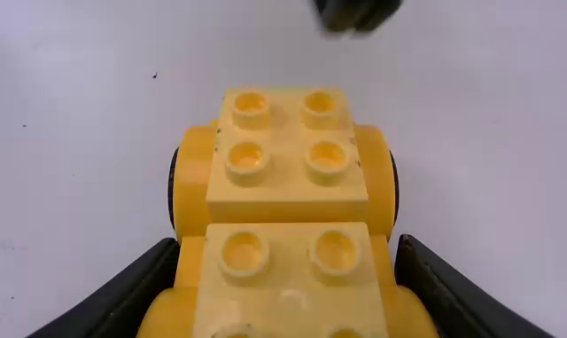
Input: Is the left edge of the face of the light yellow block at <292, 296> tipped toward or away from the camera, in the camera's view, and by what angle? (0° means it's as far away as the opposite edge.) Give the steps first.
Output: Normal (right, down, forward): x=-0.01, y=-0.55, z=-0.83
Result: 0 degrees.
